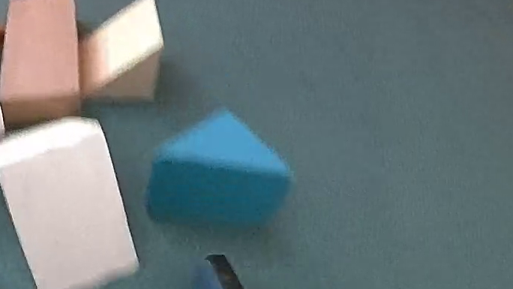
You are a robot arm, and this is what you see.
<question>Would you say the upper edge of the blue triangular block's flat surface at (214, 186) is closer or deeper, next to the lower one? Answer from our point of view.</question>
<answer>closer</answer>
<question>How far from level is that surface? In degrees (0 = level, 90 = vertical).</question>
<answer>85 deg</answer>
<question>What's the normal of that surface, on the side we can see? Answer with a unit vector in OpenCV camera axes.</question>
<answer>(0.07, 0.72, -0.69)</answer>
